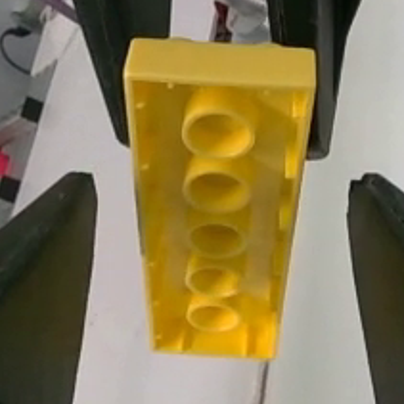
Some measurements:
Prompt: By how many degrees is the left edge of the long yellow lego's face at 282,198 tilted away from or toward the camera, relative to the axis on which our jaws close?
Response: away by 6 degrees

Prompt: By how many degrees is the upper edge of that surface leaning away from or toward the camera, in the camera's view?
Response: toward by 50 degrees

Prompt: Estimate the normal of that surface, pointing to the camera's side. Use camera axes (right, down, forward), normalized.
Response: x=-0.12, y=0.77, z=-0.63

